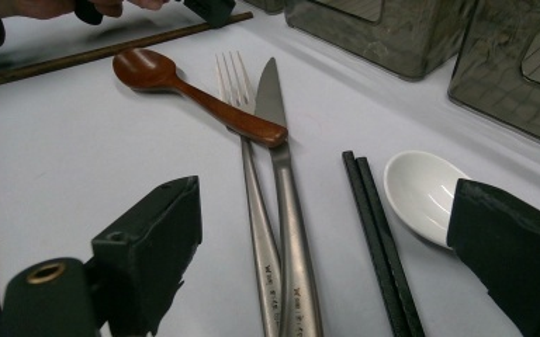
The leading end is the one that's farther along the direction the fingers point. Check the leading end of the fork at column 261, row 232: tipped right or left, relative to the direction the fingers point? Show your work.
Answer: Ends: upper column 244, row 139; lower column 279, row 335
Axis, lower to upper (right, down, forward): [-0.17, -0.73, 0.66]
Fingers: [0.07, -0.31, 0.95]
Result: Left.
